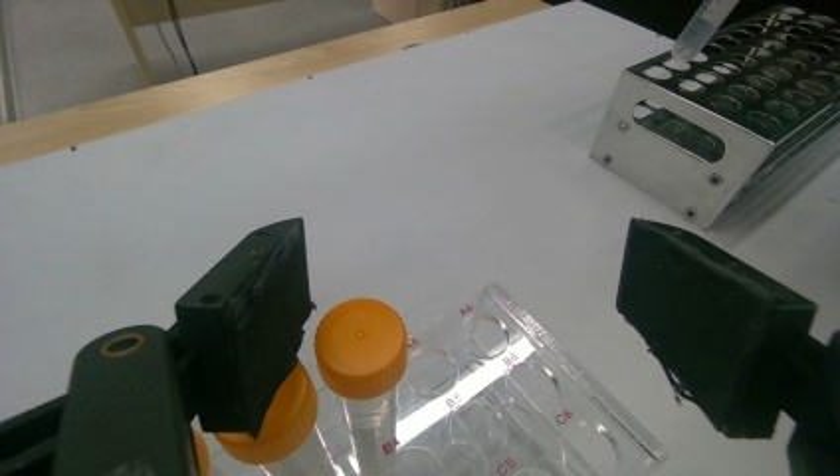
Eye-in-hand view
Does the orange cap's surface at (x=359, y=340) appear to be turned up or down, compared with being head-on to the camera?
Up

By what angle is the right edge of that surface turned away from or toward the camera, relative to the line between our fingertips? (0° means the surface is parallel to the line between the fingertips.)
1° away

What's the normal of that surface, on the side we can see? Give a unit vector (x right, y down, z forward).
x=0.02, y=-0.63, z=-0.78

